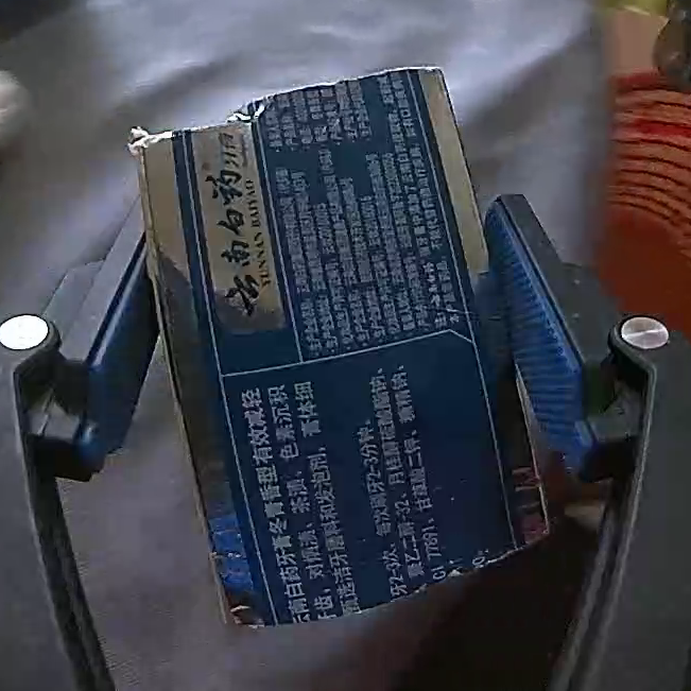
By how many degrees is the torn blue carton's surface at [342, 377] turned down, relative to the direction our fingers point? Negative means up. -43
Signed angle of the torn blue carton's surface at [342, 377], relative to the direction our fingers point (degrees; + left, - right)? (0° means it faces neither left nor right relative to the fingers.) -4
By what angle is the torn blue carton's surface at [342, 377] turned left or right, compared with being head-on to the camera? 5 degrees right.
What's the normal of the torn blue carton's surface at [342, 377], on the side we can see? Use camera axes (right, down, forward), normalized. x=0.10, y=-0.01, z=-1.00
